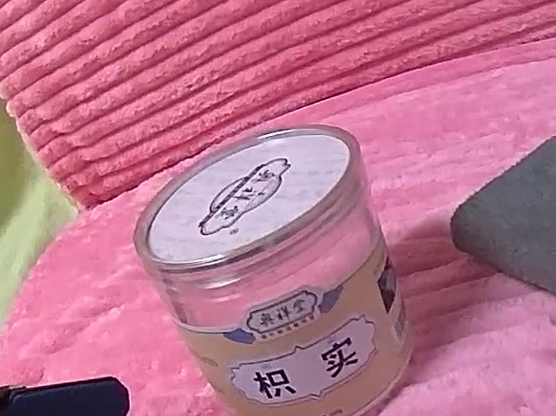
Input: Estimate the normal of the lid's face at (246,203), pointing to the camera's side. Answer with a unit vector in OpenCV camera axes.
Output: [-0.38, -0.81, -0.45]
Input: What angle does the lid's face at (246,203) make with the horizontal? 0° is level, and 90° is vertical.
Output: 3°
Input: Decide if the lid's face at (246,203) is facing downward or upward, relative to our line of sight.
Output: up
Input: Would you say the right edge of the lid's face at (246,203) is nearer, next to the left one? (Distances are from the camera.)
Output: yes
